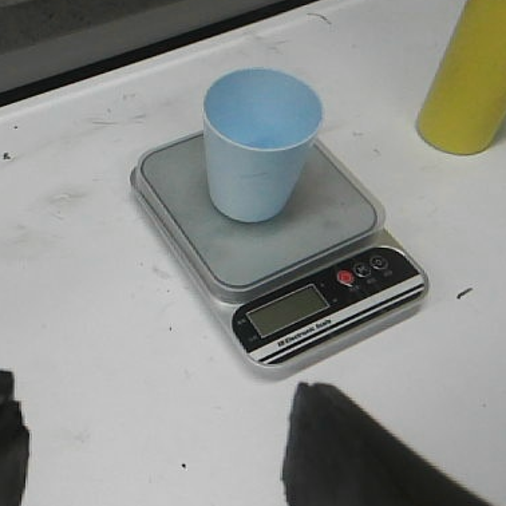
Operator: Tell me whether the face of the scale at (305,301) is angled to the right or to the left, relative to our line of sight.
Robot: Right
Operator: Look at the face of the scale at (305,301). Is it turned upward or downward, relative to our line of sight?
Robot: Up
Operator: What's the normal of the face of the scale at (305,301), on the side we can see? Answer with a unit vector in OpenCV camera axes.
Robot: x=0.18, y=-0.52, z=-0.83
